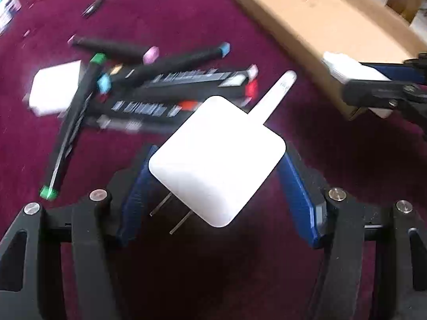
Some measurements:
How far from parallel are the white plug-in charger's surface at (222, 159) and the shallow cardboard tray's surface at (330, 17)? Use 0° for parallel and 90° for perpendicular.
7 degrees.
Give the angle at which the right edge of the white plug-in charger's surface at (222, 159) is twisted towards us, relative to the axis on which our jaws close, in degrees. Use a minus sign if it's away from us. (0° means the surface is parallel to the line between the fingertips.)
0
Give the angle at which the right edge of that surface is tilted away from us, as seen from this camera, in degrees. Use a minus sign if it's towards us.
2
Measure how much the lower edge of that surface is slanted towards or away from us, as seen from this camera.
16 degrees towards.
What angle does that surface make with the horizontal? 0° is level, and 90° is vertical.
9 degrees.
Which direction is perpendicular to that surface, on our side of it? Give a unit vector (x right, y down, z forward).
(0.00, -0.27, -0.96)
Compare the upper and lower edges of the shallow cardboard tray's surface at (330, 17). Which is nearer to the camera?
Lower.
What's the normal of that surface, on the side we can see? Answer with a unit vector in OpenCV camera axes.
(-0.02, -0.40, -0.92)
